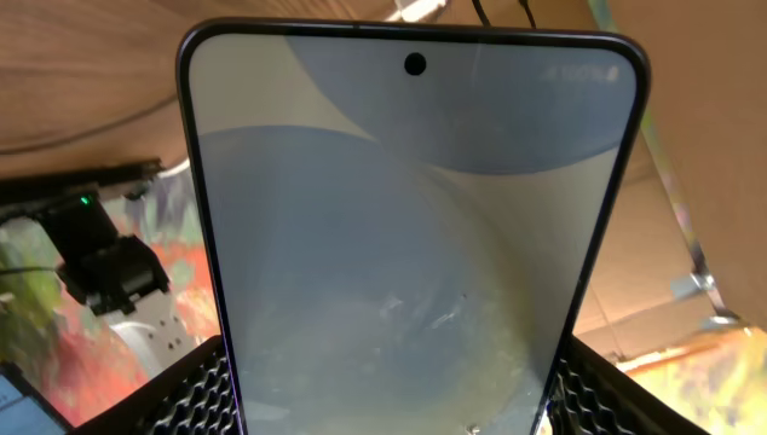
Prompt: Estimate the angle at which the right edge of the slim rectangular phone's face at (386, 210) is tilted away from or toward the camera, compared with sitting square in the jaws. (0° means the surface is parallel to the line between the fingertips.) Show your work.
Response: Normal (right, down, forward): (-0.04, 0.40, -0.91)
Line between the fingertips: (1.00, 0.01, 0.01)
Result: 3° toward the camera

